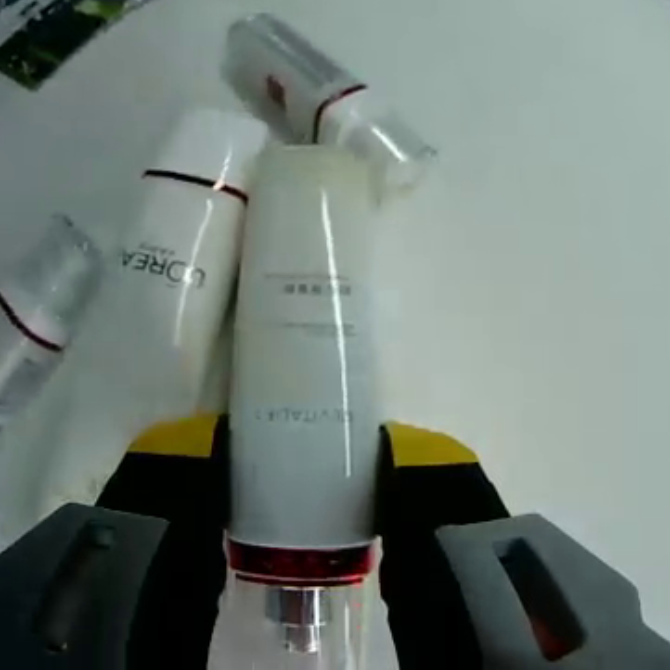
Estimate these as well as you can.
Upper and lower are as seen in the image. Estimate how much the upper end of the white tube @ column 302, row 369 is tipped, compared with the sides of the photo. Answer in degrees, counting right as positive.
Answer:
2
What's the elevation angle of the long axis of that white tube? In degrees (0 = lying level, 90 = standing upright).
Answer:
1°
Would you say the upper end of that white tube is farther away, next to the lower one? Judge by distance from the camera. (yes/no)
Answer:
yes
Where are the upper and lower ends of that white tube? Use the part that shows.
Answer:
column 310, row 147 and column 294, row 587
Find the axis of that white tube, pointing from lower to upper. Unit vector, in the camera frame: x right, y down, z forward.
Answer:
x=0.00, y=-0.97, z=0.25
